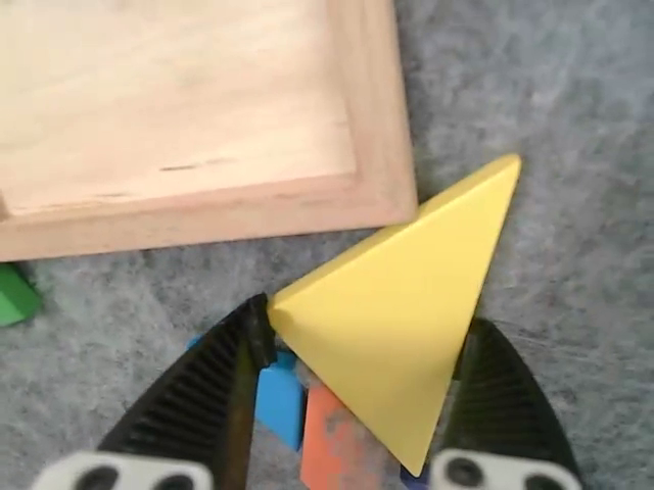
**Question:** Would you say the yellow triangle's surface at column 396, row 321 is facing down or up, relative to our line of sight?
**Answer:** down

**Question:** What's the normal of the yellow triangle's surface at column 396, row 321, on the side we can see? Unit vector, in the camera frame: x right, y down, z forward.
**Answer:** [-0.15, 0.49, -0.86]

